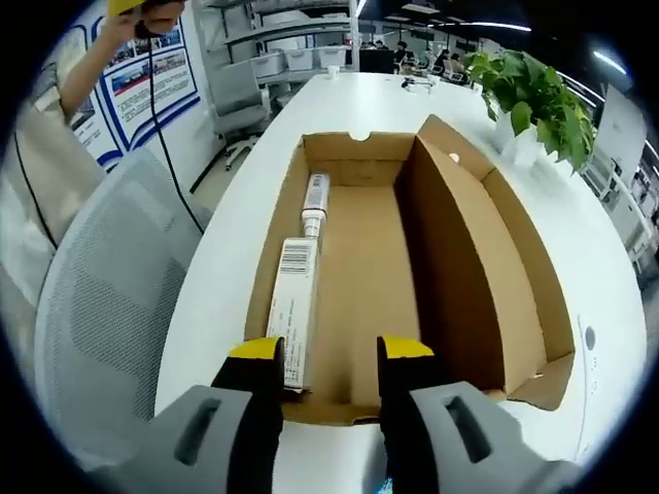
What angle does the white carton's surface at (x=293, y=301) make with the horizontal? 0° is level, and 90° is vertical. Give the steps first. Normal (right, down, forward): (-0.04, -0.59, -0.81)
Up: (-0.08, -0.60, -0.80)
Result: 2 deg.
